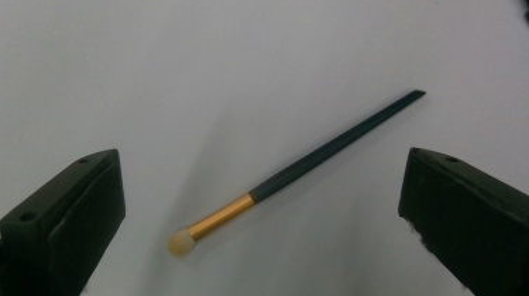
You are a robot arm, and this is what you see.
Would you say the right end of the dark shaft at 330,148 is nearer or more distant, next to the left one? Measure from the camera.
more distant

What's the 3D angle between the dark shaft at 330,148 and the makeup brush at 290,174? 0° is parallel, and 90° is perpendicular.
1 degree

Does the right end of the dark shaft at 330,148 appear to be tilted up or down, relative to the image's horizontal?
up

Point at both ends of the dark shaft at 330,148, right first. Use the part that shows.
422,90 and 251,197

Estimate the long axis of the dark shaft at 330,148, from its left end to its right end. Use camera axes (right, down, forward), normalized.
[0.84, -0.52, 0.14]

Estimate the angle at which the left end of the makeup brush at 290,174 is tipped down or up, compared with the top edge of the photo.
32 degrees down

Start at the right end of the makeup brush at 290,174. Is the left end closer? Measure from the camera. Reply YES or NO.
YES

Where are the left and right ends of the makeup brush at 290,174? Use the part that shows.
169,250 and 422,90

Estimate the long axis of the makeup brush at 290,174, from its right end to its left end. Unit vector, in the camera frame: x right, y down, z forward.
[-0.84, 0.53, -0.12]

